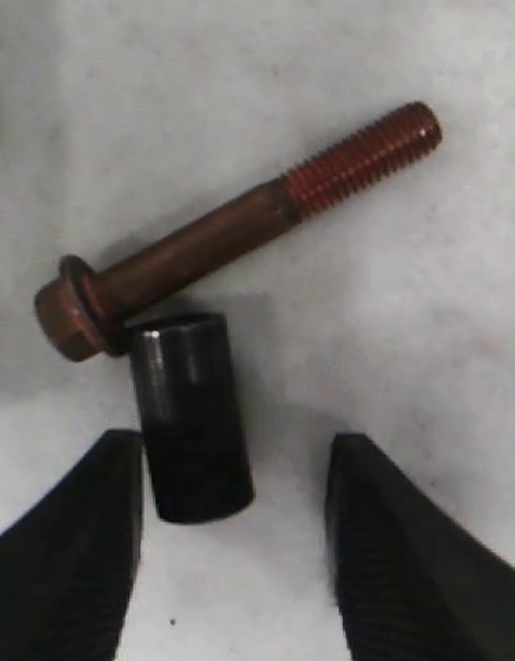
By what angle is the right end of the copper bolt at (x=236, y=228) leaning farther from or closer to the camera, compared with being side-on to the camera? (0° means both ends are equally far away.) 0 deg
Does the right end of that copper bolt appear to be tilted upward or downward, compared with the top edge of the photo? up
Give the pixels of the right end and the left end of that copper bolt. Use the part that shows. (x=436, y=119) and (x=45, y=333)
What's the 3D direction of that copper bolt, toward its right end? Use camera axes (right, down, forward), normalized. [0.88, -0.47, -0.05]
